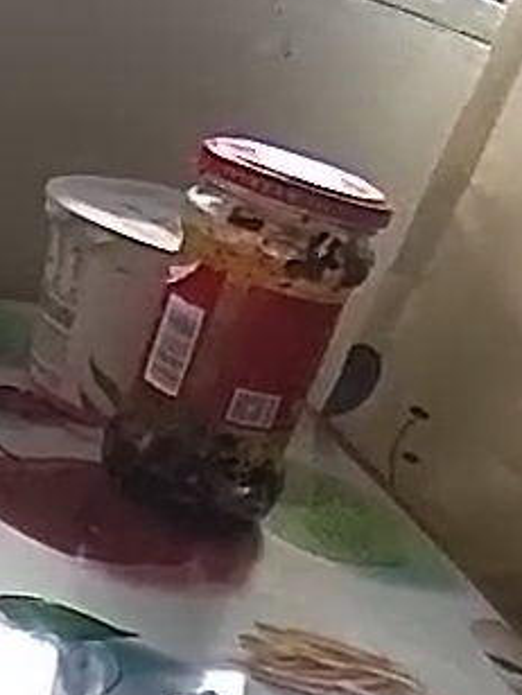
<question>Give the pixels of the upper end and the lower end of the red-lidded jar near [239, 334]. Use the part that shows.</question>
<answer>[304, 156] and [174, 516]</answer>
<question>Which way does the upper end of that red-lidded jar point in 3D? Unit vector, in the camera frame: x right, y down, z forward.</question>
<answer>[0.33, -0.91, -0.26]</answer>
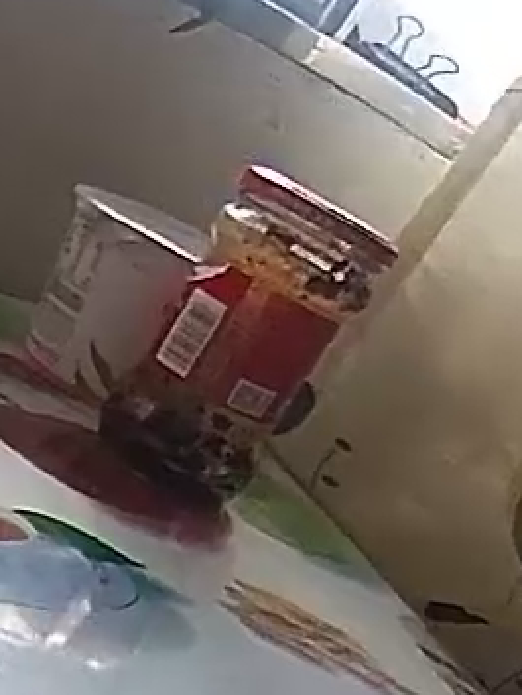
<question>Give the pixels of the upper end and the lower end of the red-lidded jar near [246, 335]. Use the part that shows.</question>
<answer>[332, 202] and [163, 470]</answer>
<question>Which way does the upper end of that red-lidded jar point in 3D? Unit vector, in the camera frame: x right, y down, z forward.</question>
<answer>[0.51, -0.85, -0.14]</answer>
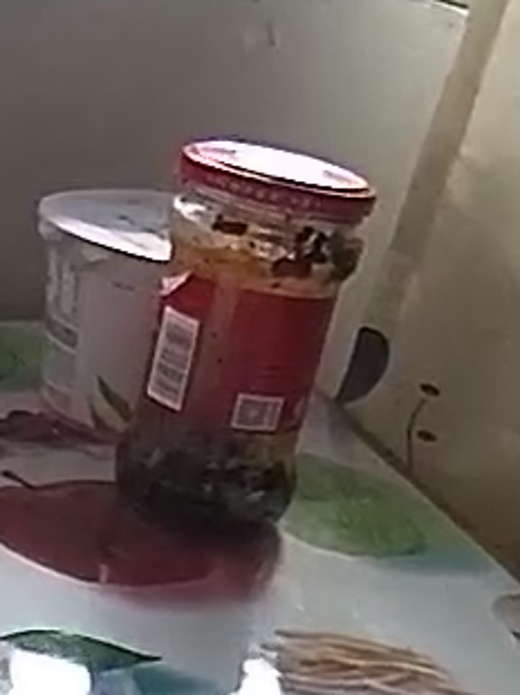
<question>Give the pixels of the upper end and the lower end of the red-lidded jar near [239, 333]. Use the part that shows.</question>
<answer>[279, 148] and [200, 520]</answer>
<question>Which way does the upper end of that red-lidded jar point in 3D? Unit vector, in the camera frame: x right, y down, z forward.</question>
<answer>[0.20, -0.94, -0.28]</answer>
